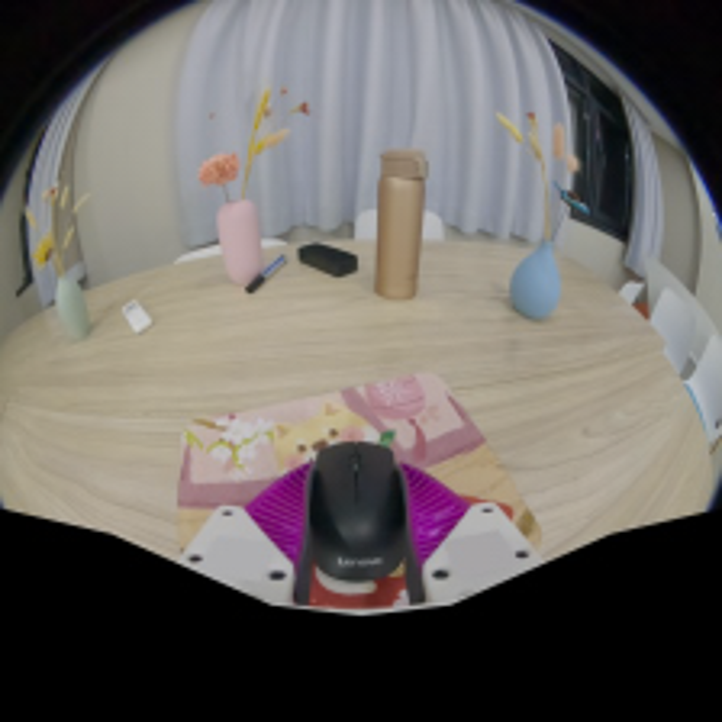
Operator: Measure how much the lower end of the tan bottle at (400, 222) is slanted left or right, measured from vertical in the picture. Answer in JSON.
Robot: {"direction": "left", "degrees": 4}
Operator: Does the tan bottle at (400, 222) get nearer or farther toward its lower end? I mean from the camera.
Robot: farther
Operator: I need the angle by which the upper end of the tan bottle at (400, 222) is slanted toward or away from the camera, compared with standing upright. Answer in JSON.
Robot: {"direction": "toward", "degrees": 1}
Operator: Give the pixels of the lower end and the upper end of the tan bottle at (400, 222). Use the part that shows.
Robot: (394, 298) and (405, 148)
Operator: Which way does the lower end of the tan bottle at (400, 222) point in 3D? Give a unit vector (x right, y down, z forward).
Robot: x=-0.01, y=0.75, z=0.66
